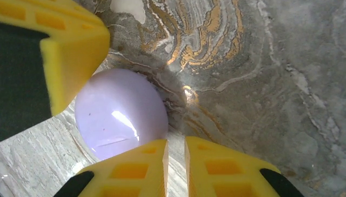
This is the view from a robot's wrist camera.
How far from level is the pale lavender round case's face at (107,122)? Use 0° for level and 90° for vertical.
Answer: 3 degrees
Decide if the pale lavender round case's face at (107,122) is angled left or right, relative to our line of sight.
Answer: left
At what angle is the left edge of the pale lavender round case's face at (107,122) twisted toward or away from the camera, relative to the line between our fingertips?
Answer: 27 degrees away
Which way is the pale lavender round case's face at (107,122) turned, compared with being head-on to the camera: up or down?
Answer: down
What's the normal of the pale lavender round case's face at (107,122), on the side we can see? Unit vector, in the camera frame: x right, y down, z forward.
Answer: x=-0.45, y=0.35, z=-0.82
